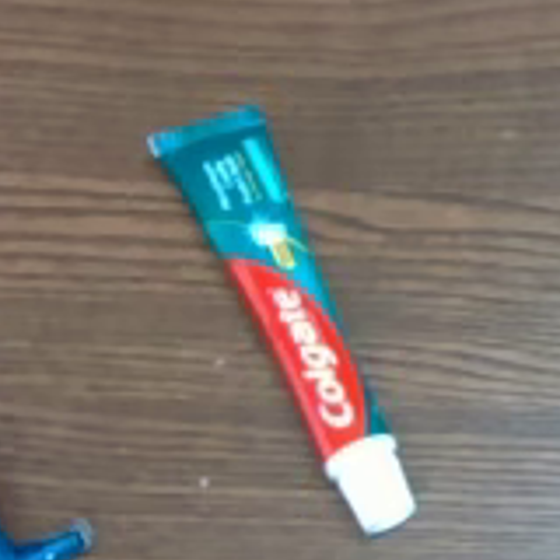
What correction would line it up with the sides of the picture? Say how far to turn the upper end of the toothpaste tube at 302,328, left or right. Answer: Turn it right by 24 deg
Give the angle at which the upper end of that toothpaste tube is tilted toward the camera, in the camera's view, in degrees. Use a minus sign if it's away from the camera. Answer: -27
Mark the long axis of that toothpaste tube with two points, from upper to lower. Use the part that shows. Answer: 206,117 and 393,527
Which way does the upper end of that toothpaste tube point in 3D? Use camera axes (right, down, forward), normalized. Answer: x=-0.34, y=-0.81, z=0.47
